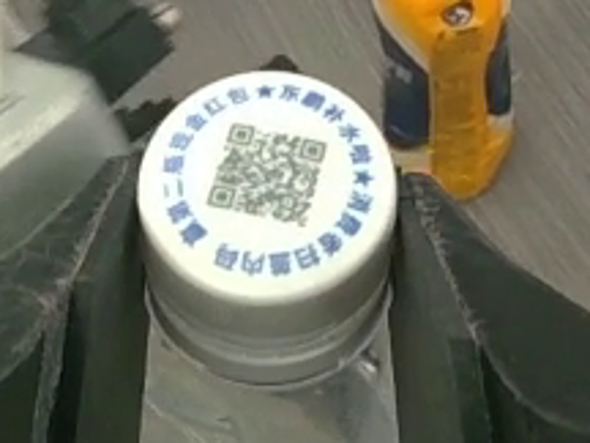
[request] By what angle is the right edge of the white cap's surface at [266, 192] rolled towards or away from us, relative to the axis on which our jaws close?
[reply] 1 degree towards
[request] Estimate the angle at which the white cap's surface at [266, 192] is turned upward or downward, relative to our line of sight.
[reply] 25 degrees up
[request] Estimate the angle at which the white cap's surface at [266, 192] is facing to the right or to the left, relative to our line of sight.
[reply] 2 degrees left
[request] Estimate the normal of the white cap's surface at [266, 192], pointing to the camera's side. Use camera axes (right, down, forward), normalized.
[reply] [-0.01, -0.40, -0.92]
